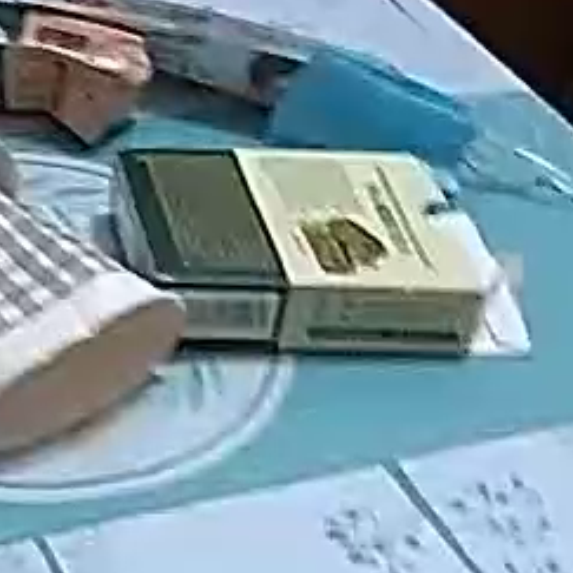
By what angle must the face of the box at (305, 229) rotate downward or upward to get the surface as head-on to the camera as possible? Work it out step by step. Normal (right, down, forward): [0.20, -0.79, -0.58]
Result: turn it downward by 56 deg
